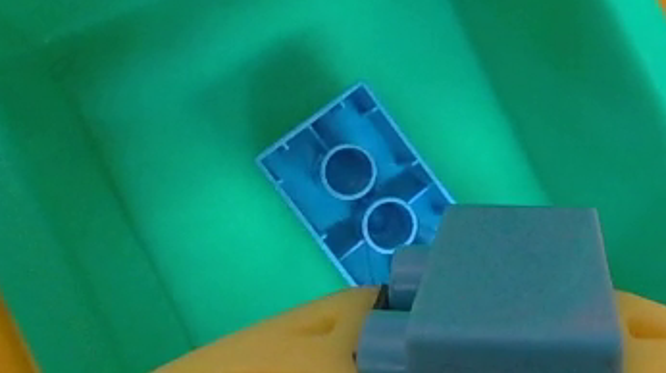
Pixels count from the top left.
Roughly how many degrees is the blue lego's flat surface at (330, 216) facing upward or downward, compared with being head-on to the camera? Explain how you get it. Normal (right, down, forward): (-0.04, 0.10, -0.99)
Result: 8° down
